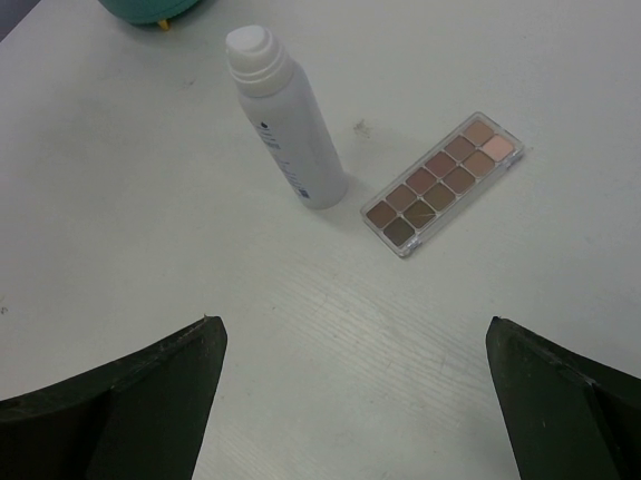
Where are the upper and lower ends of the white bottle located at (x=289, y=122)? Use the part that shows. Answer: (x=240, y=27) and (x=332, y=205)
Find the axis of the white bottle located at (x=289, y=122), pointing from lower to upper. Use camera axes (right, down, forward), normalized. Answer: [-0.29, -0.44, -0.85]
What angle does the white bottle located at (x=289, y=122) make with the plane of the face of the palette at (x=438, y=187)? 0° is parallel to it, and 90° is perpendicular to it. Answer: 86°.
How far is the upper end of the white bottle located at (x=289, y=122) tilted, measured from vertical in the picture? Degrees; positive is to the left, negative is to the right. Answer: 28
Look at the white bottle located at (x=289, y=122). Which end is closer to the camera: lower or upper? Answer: The upper end.
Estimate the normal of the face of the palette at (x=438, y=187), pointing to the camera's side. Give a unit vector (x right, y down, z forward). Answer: [-0.24, -0.40, -0.89]
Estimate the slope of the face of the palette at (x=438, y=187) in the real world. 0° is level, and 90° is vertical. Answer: 1°.
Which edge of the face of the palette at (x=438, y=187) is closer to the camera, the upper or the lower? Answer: The lower edge.
